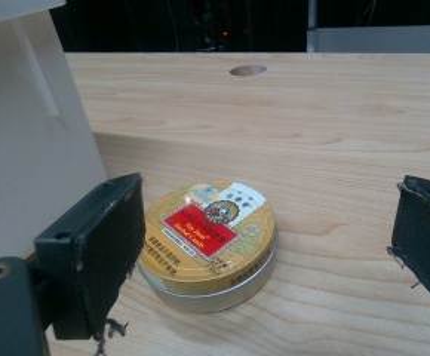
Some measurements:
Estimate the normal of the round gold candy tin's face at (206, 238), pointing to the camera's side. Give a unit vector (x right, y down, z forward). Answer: x=-0.13, y=-0.81, z=-0.57
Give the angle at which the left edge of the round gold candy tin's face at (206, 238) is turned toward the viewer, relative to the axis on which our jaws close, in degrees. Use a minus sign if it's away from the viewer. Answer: -6
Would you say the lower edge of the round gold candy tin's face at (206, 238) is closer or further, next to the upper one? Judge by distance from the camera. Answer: Closer
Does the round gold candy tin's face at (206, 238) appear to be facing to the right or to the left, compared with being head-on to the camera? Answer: To the left
